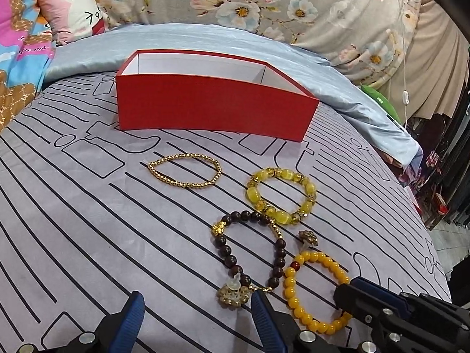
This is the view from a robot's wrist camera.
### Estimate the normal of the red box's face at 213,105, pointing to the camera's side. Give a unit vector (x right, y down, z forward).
x=0.21, y=0.70, z=-0.69

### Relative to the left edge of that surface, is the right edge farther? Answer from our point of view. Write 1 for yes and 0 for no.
1

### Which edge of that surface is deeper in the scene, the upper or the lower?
Lower.

